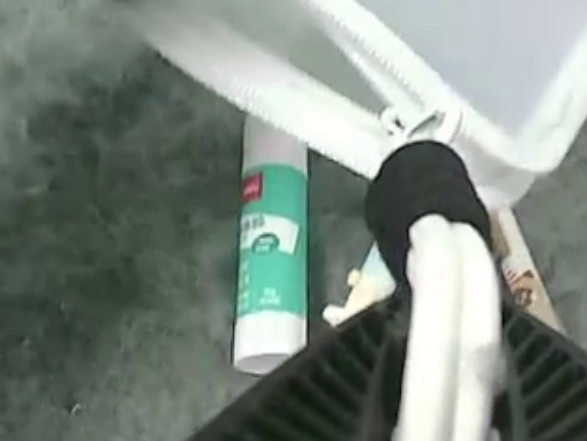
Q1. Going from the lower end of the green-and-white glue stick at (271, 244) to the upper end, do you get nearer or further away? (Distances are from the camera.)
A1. Further away.

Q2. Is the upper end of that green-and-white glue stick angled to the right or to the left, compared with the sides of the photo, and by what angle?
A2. Right by 1 deg.

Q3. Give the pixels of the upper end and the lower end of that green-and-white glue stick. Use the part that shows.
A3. (274, 118) and (269, 374)

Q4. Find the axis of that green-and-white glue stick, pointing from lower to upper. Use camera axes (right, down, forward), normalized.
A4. (0.00, -0.88, 0.47)

